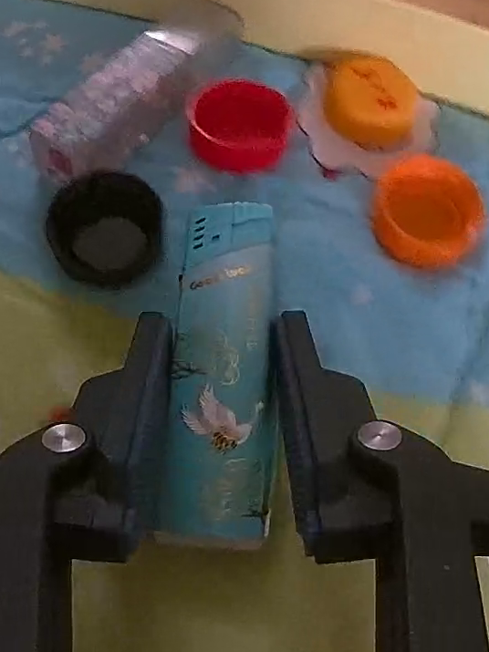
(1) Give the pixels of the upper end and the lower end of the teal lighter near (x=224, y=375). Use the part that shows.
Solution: (x=231, y=202) and (x=216, y=546)
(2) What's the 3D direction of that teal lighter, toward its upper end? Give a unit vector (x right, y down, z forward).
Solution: [0.02, -0.88, 0.48]
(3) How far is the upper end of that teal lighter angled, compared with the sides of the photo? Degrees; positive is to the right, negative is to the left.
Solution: 2
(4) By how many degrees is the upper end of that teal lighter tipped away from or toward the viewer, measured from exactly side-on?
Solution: 26° away from the viewer.
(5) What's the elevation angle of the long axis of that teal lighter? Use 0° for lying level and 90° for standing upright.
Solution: 5°.
